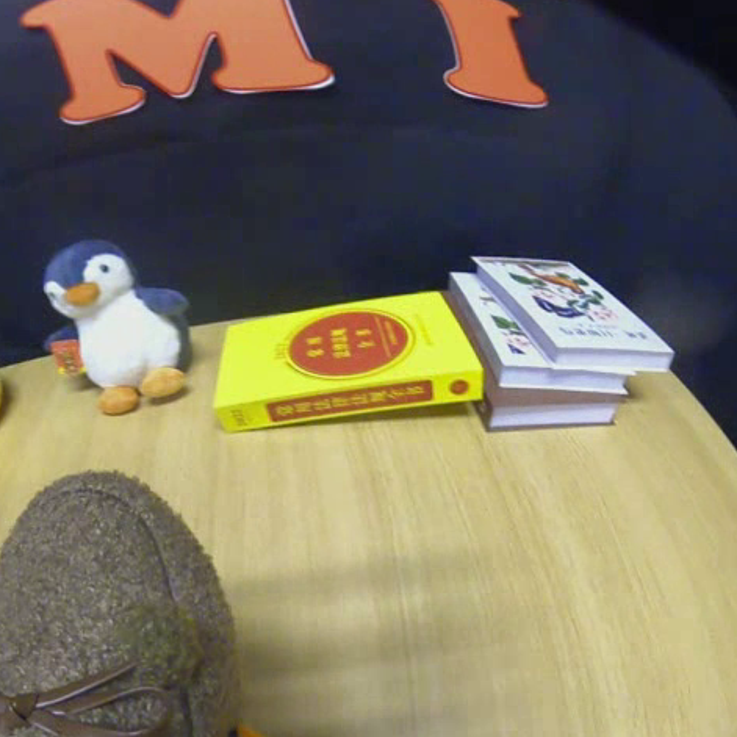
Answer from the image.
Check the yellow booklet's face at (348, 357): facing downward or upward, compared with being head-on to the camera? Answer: up
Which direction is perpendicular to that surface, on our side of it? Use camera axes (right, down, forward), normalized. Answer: [-0.14, -0.79, -0.59]
